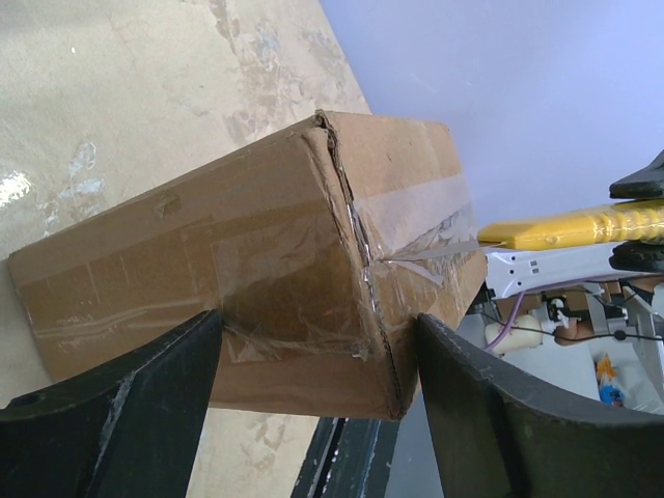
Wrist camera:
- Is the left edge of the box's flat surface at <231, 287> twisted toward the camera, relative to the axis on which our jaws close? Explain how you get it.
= Normal (right, down, forward): [-0.51, 0.23, -0.83]
Line between the fingertips: [1.00, 0.00, 0.00]
Result: no
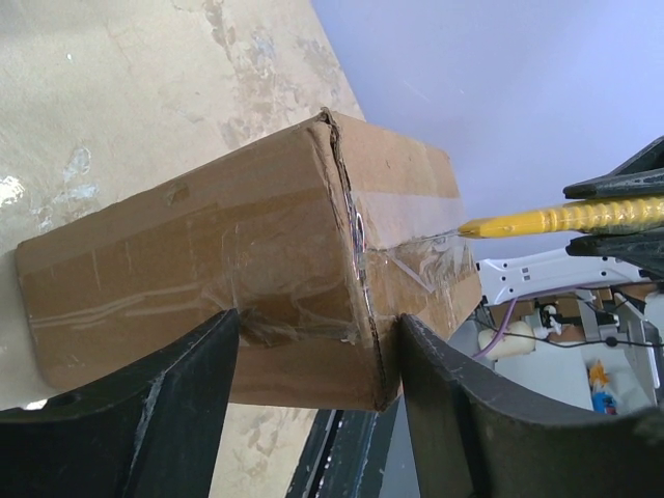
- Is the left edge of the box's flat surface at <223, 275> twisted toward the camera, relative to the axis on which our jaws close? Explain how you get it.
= Normal (right, down, forward): [-0.53, 0.10, -0.84]
Line between the fingertips: [1.00, 0.00, 0.00]
Result: no
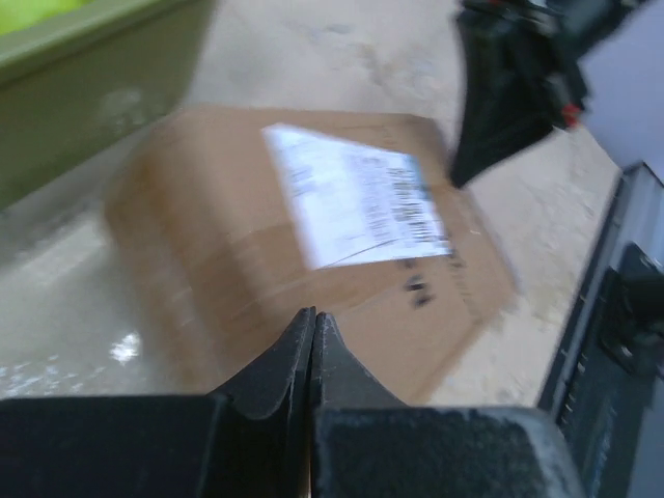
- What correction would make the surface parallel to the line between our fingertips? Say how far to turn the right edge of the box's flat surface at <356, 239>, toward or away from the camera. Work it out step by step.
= Normal (right, down, forward): [0.64, -0.35, -0.69]
Line between the fingertips: [1.00, 0.00, 0.00]
Result: turn it toward the camera by 40 deg
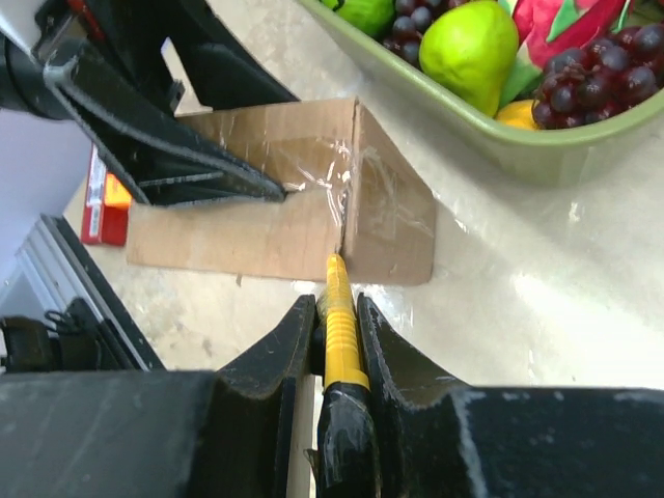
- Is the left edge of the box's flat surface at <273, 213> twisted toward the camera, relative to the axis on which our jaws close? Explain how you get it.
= Normal (right, down, forward): [-0.41, -0.11, -0.90]
Line between the fingertips: [1.00, 0.00, -0.02]
Result: no
